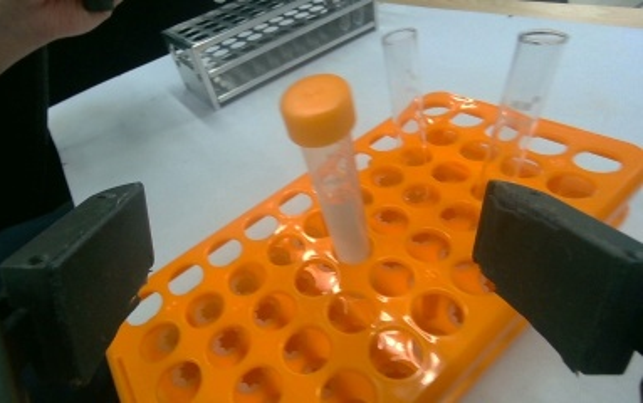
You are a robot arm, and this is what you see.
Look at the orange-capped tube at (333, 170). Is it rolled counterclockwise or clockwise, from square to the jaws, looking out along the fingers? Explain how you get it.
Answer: Ends: lower (355, 263); upper (311, 76)
Axis, upper to lower (right, down, forward): x=0.18, y=0.60, z=0.77
Fingers: x=-0.09, y=-0.31, z=0.95
Result: counterclockwise
